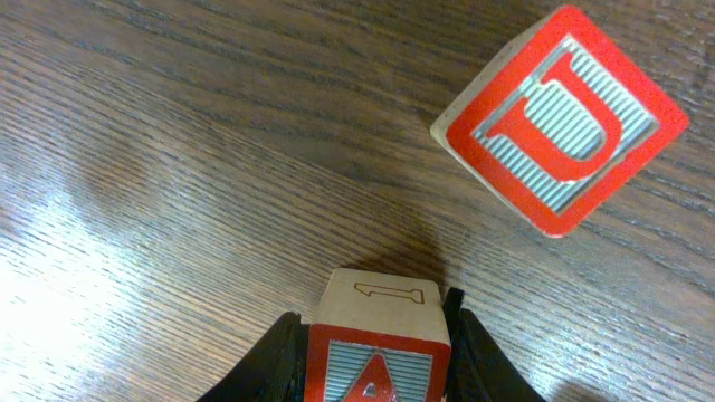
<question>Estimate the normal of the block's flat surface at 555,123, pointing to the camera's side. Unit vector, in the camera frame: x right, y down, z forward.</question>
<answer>x=-0.11, y=0.22, z=-0.97</answer>
